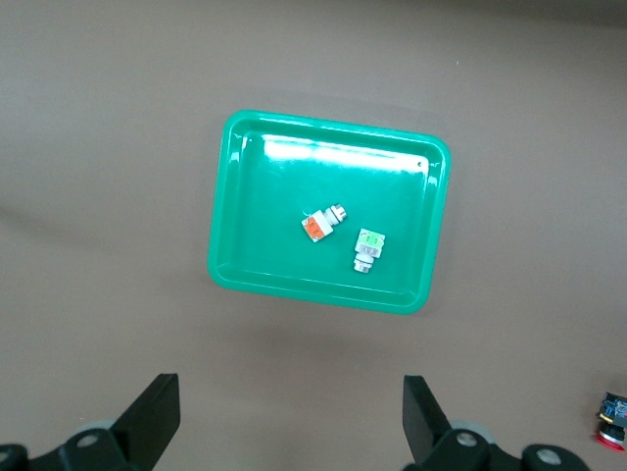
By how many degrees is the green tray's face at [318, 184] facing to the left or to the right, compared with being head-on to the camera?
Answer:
Left by 2°.
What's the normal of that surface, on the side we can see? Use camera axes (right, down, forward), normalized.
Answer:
(-0.04, 0.08, -1.00)
